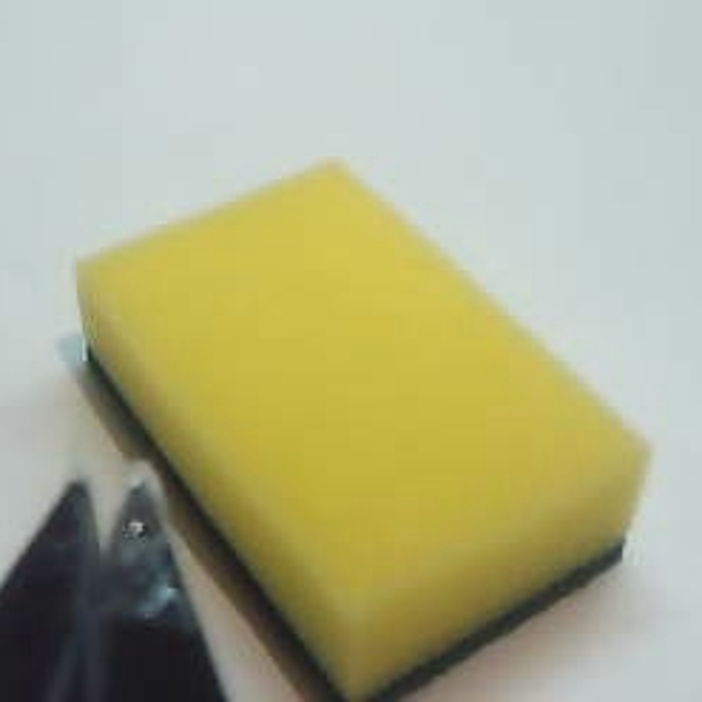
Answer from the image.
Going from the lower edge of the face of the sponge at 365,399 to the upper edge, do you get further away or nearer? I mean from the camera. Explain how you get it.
Normal (right, down, forward): (0.07, -0.68, -0.73)
Result: further away
